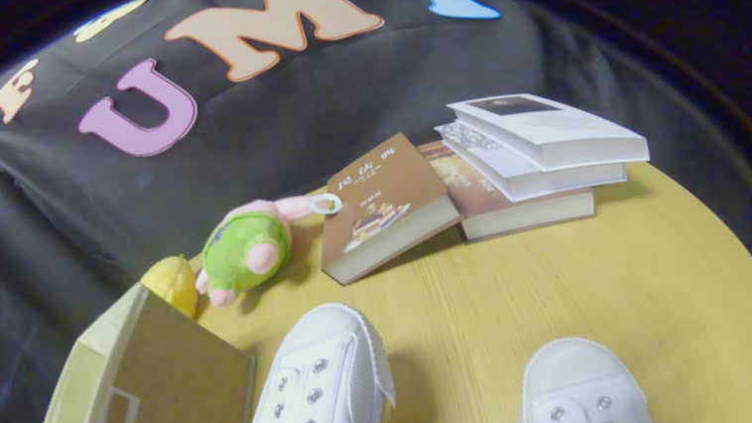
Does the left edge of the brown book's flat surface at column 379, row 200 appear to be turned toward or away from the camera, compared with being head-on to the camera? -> away
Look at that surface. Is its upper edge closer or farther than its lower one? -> farther
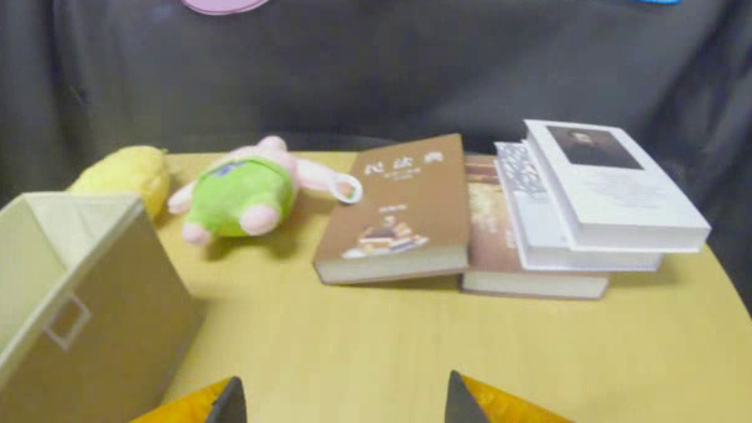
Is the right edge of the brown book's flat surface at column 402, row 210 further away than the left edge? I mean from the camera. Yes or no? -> no
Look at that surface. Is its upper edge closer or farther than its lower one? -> farther
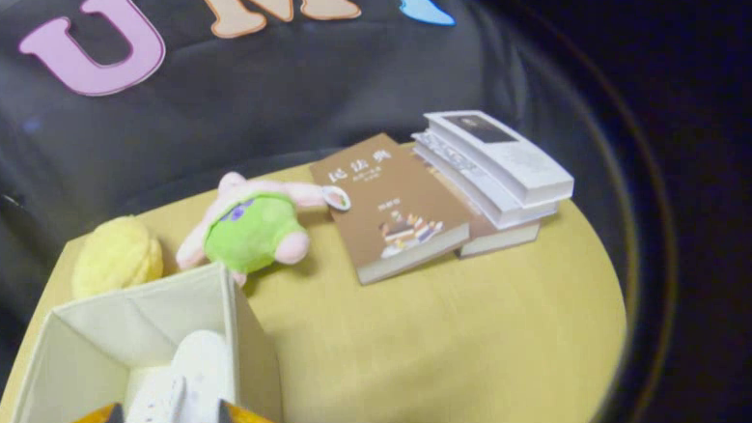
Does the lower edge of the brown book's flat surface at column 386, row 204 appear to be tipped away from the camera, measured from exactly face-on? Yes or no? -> no
